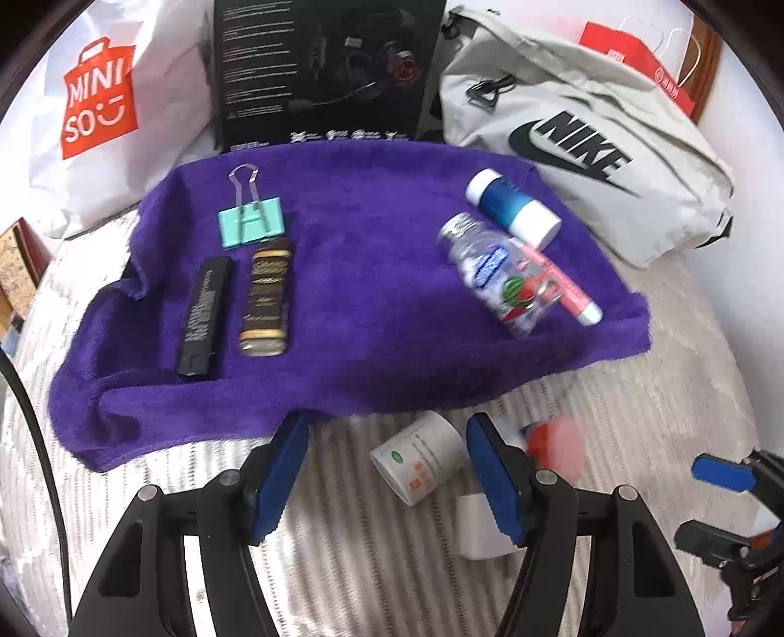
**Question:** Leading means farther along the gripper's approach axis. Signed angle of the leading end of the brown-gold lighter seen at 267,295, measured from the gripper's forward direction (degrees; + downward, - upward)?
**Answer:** -46

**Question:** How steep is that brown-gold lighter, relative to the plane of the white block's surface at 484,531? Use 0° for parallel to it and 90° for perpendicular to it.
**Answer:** 0°

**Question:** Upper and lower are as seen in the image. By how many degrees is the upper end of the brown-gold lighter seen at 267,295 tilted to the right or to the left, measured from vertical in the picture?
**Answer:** 7° to the right

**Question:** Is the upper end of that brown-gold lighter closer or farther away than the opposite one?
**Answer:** farther away

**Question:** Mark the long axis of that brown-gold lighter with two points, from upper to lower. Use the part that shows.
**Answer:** 276,233 and 261,357

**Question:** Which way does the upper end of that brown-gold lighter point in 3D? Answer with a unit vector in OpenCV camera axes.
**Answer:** x=-0.14, y=-0.83, z=0.54

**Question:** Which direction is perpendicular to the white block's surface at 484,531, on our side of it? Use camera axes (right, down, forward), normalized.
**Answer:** x=0.05, y=-0.56, z=-0.83

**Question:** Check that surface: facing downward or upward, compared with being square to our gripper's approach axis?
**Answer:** upward

